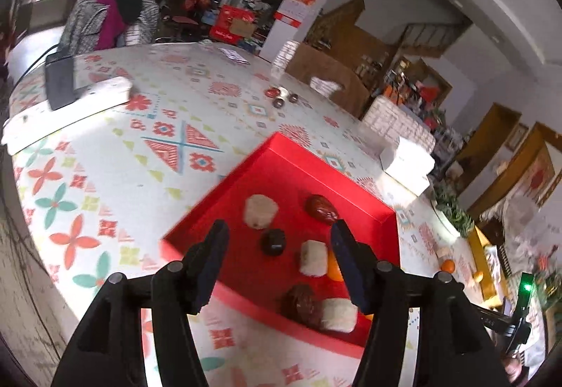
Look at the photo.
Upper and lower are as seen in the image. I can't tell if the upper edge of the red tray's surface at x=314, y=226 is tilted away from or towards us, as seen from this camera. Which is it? away
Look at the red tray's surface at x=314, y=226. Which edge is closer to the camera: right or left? left
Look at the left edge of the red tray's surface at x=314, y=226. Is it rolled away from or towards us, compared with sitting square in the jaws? towards
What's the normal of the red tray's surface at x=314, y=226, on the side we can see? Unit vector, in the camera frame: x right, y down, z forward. x=0.43, y=-0.62, z=-0.65
